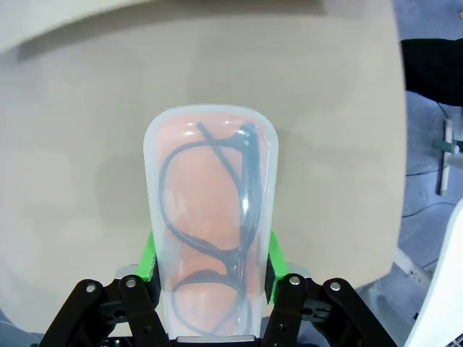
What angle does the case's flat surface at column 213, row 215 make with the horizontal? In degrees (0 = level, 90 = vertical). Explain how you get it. Normal (right, down, forward): [0.05, 0.15, -0.99]
Up: [0.12, 0.29, -0.95]
Result: 9 degrees
